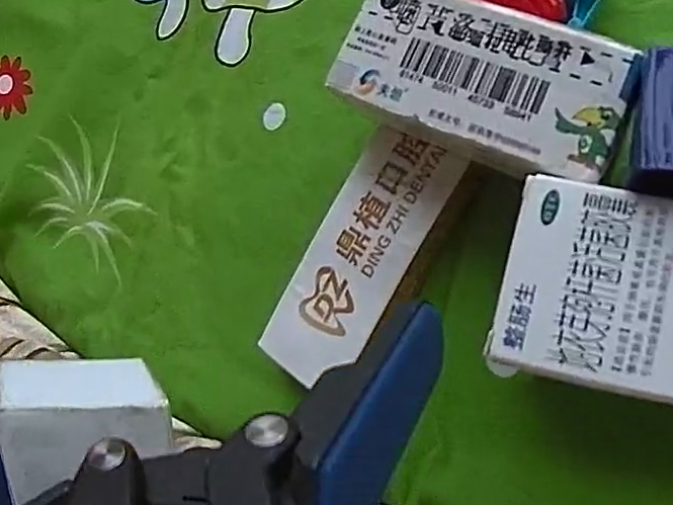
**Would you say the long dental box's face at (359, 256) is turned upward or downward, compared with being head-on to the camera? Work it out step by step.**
Normal (right, down, forward): (-0.49, -0.21, -0.85)
Result: Up.

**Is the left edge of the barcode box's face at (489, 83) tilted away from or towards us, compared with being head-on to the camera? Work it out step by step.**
Normal (right, down, forward): (-0.49, -0.08, -0.87)
Result: Away.

